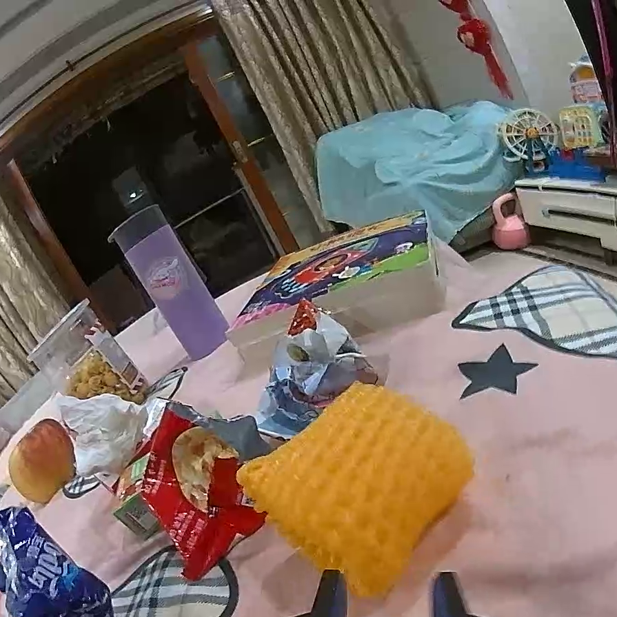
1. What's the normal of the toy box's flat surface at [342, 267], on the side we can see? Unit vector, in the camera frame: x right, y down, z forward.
(-0.44, -0.83, -0.35)
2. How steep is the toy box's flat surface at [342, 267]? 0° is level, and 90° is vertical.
5°.
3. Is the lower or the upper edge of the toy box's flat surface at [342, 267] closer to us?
Lower.
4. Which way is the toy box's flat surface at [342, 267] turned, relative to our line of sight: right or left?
Left.
